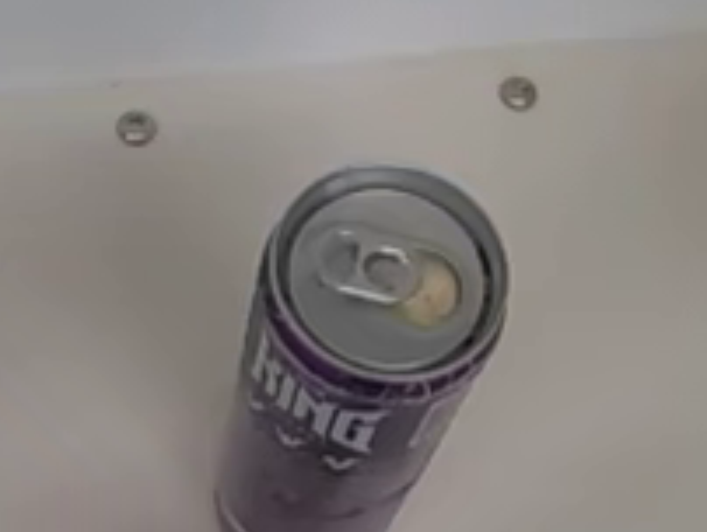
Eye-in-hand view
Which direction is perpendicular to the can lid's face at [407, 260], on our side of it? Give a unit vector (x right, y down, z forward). (0.16, -0.40, -0.90)
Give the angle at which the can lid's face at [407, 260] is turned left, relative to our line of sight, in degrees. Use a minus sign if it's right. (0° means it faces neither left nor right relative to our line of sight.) -13
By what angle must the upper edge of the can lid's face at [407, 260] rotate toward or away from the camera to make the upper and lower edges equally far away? Turn it 24 degrees toward the camera.
